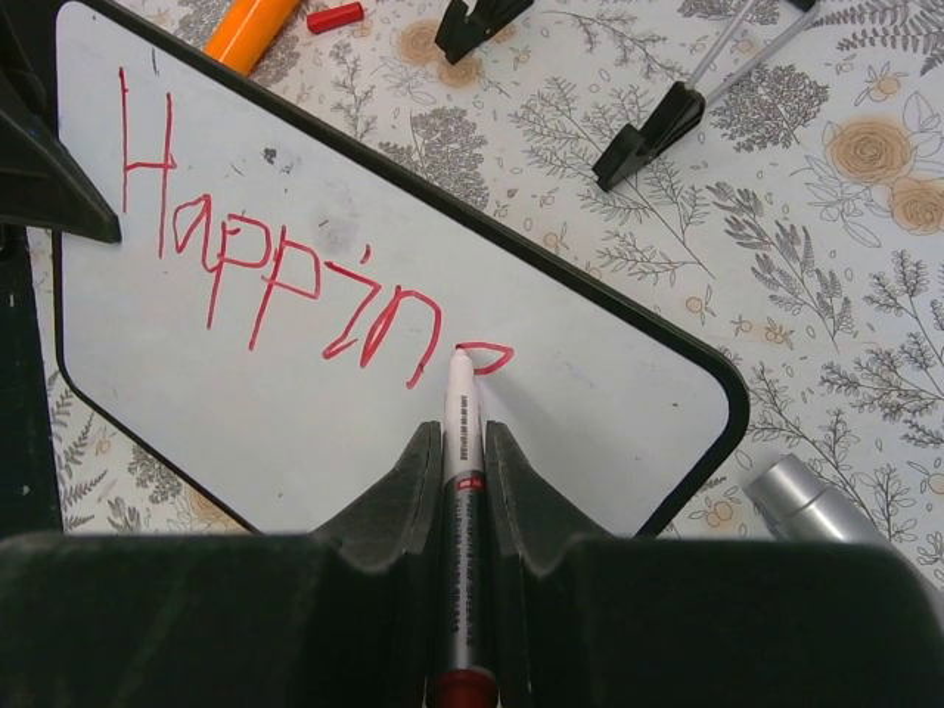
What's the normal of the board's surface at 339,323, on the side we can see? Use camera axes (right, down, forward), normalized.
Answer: x=-0.42, y=0.35, z=-0.84
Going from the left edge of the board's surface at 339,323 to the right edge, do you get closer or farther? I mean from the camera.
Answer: closer
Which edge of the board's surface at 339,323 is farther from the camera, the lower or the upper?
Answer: lower
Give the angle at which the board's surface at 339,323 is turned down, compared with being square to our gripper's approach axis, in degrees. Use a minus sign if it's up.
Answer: -27
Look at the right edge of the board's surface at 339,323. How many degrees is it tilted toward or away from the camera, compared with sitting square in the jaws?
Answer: toward by 25 degrees
